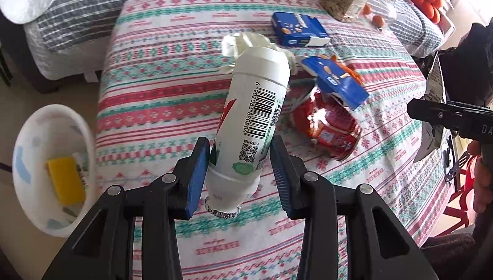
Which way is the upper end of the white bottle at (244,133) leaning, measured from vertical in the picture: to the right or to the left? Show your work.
Ends: upper (269,48); lower (217,216)
Result: Right.
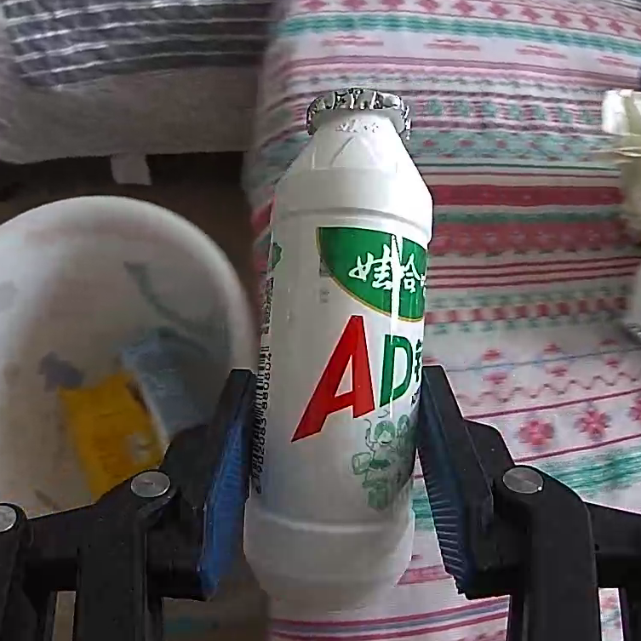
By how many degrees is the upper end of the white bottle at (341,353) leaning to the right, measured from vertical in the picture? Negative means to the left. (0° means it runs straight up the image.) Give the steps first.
Ends: upper (365,89); lower (315,615)
Result: 5
